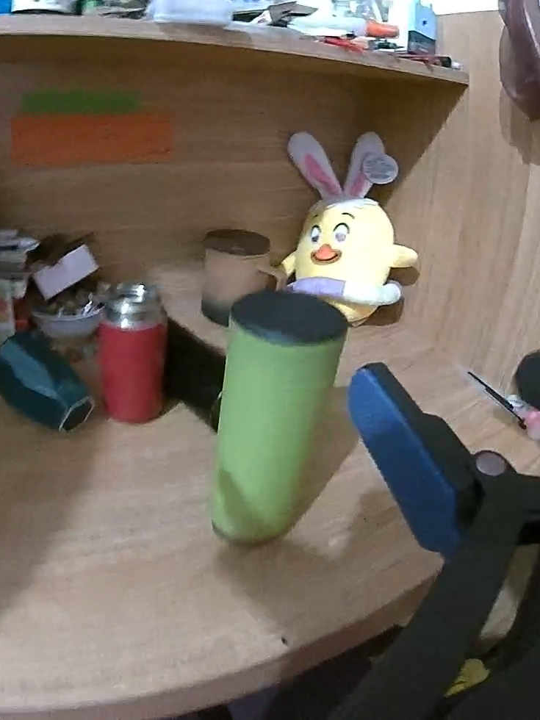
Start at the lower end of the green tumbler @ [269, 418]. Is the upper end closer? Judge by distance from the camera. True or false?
True.

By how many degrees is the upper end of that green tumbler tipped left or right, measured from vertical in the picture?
9 deg right.

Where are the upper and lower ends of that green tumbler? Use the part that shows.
[287, 291] and [245, 543]

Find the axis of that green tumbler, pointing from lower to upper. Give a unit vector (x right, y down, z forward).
x=0.10, y=-0.86, z=-0.50

